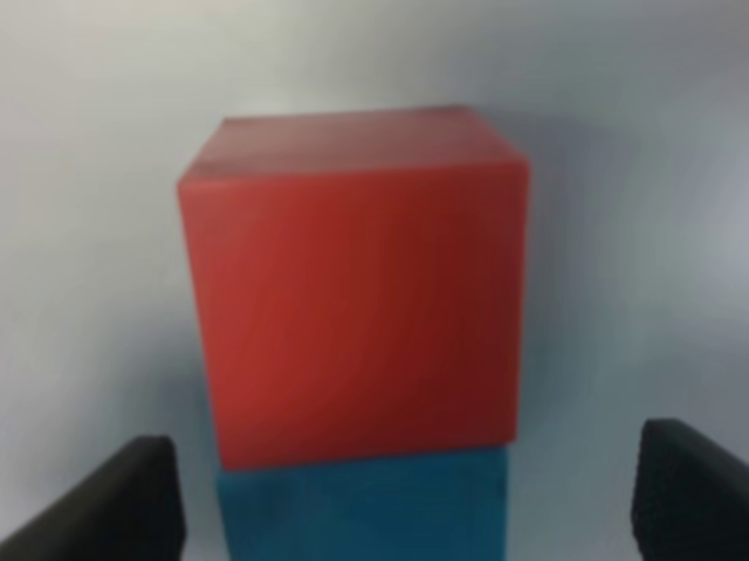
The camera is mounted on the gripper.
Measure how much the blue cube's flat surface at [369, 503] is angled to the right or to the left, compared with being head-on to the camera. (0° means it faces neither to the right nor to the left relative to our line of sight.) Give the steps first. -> Normal (right, down, forward): x=0.09, y=0.36, z=-0.93
Result: Right by 6 degrees.
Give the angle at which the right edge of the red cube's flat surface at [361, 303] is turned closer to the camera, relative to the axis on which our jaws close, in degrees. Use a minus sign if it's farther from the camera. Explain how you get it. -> Normal (right, down, forward): x=0.11, y=0.36, z=-0.93
Line between the fingertips: x=1.00, y=0.01, z=0.03
Result: -5
